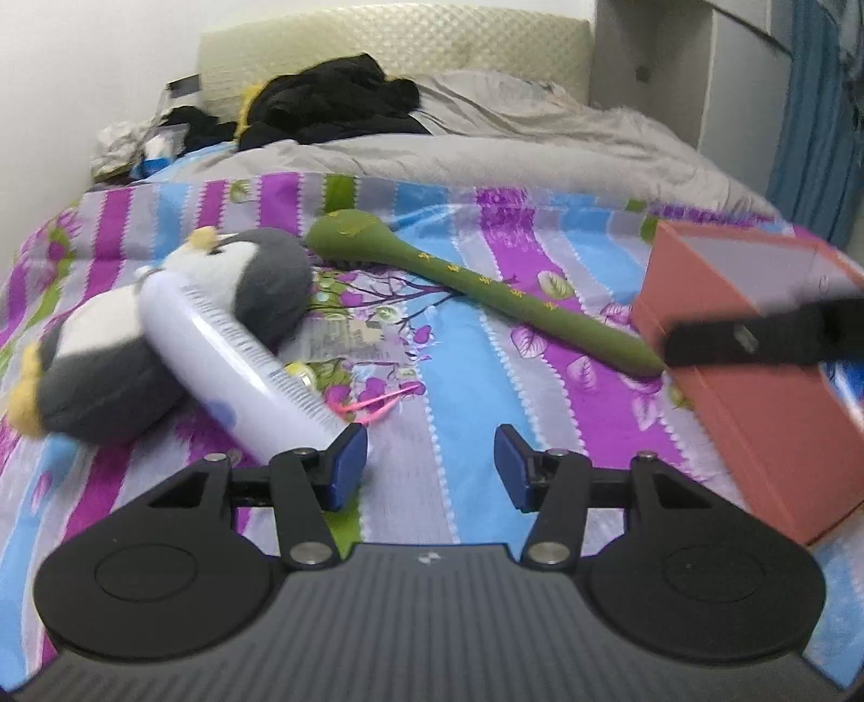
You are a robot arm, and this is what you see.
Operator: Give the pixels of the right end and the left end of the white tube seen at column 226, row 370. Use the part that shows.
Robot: column 323, row 456 and column 139, row 278
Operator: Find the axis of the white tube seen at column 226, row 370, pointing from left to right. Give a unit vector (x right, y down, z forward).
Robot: [0.80, 0.60, -0.05]
